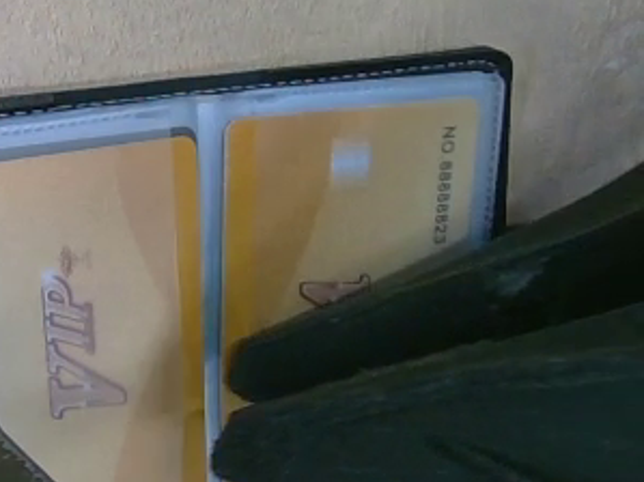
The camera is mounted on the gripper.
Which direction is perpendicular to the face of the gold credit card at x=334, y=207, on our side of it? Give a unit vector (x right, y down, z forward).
(0.57, 0.19, -0.80)

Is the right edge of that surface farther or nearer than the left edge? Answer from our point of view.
Farther

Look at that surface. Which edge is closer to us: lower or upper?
Upper

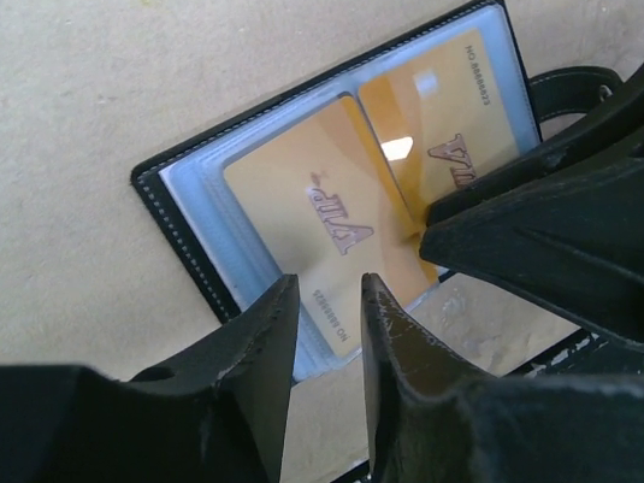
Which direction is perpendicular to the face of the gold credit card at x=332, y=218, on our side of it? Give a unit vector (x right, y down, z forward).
(0.28, 0.24, -0.93)

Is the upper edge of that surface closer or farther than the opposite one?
Closer

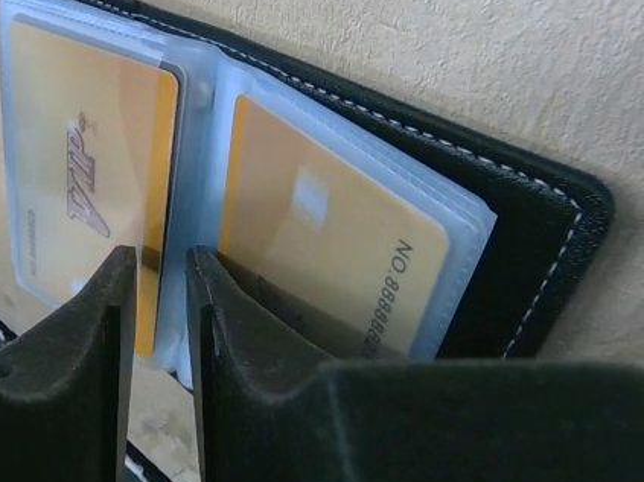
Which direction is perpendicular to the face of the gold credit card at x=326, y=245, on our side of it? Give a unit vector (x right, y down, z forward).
(-0.63, 0.31, -0.71)

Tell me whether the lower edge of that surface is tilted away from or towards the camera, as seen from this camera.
Away

